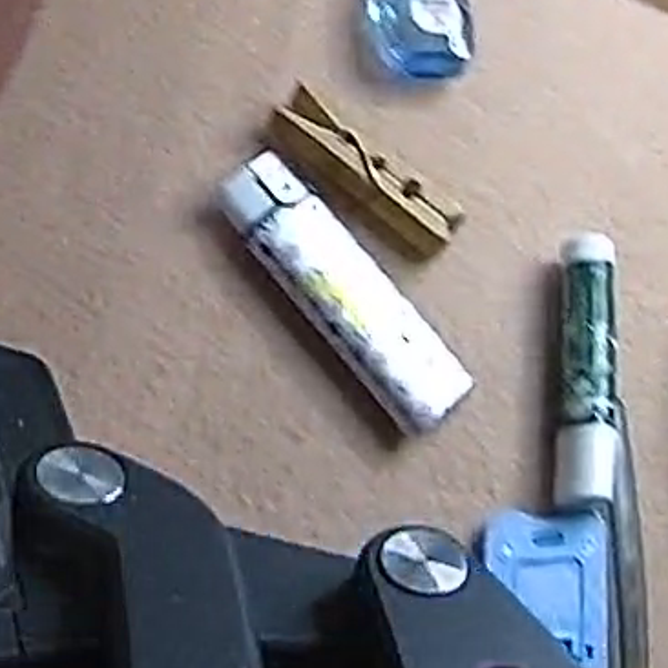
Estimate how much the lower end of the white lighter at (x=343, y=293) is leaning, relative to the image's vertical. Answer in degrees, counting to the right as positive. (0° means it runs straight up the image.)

39

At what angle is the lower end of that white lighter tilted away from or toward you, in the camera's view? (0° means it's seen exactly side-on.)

toward by 5°

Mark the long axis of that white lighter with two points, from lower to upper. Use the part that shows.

(x=443, y=420) and (x=238, y=167)

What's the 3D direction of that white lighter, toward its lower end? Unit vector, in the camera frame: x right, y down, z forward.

[0.64, 0.77, -0.06]

